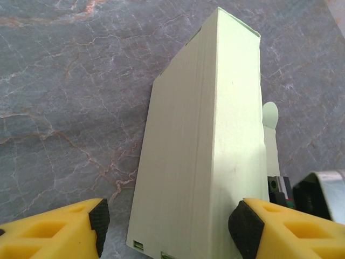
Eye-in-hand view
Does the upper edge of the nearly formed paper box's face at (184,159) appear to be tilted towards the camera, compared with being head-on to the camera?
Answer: Nope
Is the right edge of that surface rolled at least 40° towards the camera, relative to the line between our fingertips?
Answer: Yep
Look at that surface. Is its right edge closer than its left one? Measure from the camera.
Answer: Yep
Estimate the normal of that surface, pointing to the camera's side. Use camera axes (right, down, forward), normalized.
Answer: (-0.86, -0.27, -0.43)
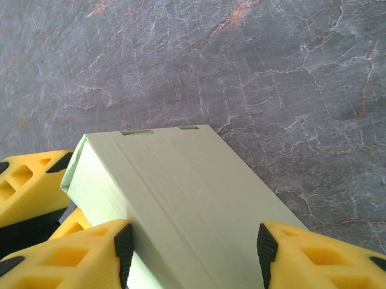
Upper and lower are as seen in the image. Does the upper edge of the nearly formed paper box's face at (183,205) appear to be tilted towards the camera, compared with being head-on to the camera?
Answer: Nope
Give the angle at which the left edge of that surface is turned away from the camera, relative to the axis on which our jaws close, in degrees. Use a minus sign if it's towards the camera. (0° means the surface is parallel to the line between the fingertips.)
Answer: -31
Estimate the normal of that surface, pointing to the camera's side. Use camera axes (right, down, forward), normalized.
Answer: (0.51, -0.68, -0.52)
